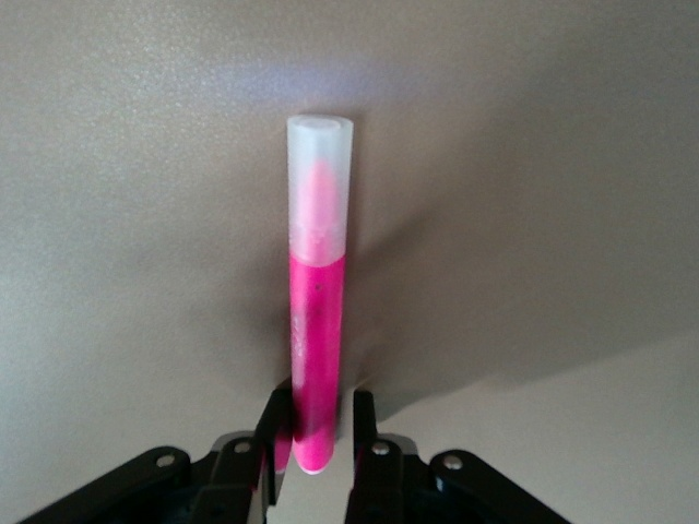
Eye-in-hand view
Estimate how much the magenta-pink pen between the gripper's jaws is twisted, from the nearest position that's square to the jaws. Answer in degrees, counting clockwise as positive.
4

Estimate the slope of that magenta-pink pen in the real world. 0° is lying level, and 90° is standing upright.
3 degrees

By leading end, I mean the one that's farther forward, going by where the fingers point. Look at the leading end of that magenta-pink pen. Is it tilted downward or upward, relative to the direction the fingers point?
Downward

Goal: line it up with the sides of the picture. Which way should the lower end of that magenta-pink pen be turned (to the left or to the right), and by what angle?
Turn it to the right by 1 degree

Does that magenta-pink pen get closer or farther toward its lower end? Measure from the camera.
Farther

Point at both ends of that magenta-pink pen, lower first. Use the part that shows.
column 313, row 473 and column 319, row 116

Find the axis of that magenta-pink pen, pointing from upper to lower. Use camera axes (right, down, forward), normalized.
[-0.05, 0.88, 0.46]

